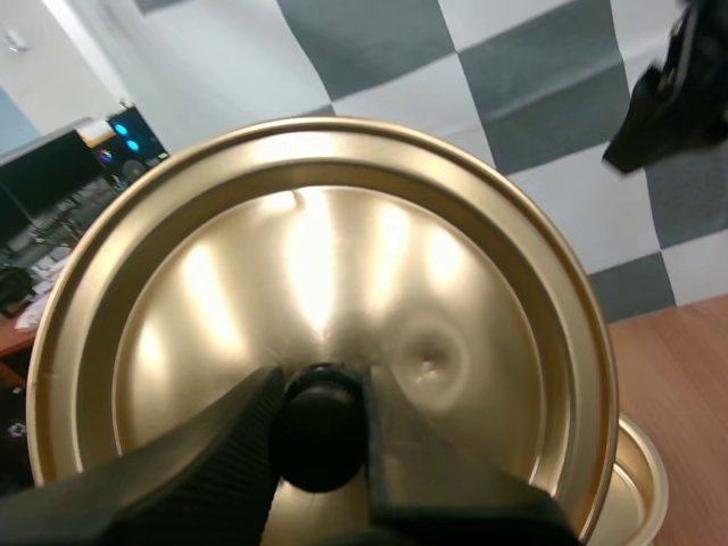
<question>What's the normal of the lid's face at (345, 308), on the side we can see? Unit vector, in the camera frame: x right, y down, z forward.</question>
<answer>x=0.03, y=-0.07, z=-1.00</answer>
